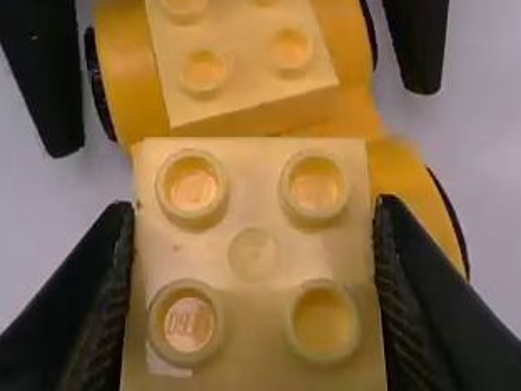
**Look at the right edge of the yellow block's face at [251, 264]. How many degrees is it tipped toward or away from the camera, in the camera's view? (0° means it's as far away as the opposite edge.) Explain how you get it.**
Normal (right, down, forward): x=0.02, y=-0.25, z=-0.97
Result: 0°

